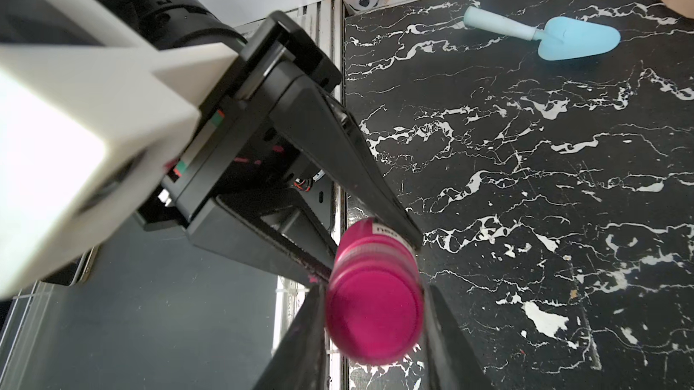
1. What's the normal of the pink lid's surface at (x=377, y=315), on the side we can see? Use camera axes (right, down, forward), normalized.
[-0.12, 0.16, -0.98]
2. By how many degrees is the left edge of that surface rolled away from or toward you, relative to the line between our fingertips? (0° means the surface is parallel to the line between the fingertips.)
Away by 1 degree
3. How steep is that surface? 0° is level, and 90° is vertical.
25 degrees
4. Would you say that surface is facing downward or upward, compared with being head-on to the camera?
Down
